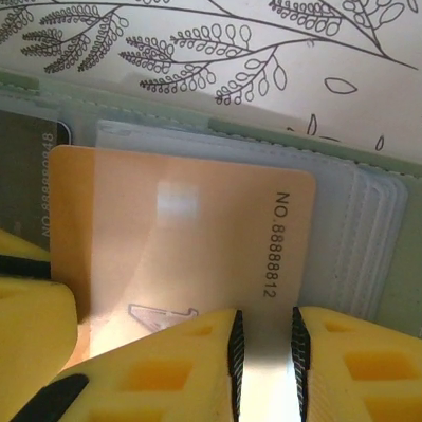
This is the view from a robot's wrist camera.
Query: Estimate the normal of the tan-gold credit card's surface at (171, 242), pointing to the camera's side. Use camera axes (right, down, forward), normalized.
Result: [-0.13, 0.38, -0.92]
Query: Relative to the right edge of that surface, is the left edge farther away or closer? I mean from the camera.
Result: farther away
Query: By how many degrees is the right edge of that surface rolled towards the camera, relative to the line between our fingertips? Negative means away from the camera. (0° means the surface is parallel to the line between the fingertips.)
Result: 1
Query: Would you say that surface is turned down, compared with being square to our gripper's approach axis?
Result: no
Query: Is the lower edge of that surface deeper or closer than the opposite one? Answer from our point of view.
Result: deeper
